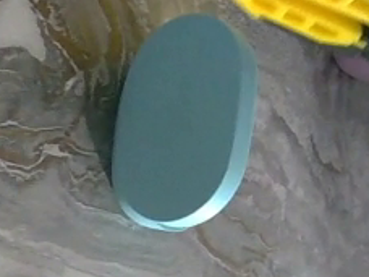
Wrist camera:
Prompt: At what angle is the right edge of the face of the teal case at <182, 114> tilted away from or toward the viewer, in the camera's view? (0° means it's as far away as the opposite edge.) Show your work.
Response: Normal (right, down, forward): x=-0.65, y=-0.19, z=-0.74
Result: 42° toward the viewer

